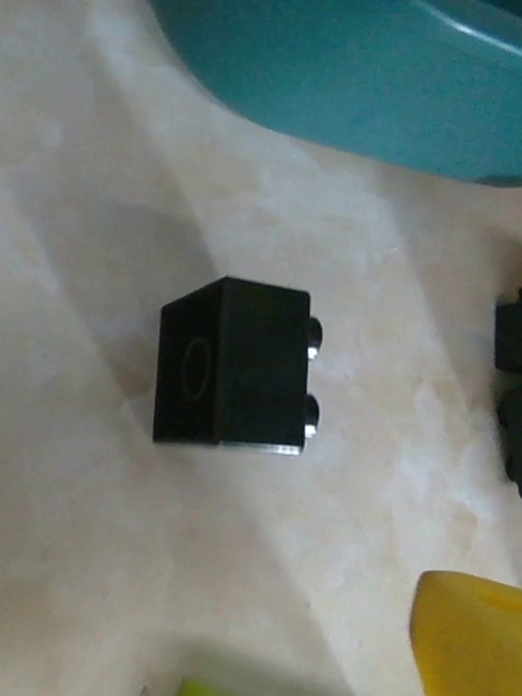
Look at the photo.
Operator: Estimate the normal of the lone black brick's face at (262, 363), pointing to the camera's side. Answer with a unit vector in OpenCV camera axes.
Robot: (0.49, -0.12, -0.86)
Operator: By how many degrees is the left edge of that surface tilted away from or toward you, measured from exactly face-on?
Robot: Toward me by 30°
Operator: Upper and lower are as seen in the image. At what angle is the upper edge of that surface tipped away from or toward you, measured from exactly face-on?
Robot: Away from me by 6°
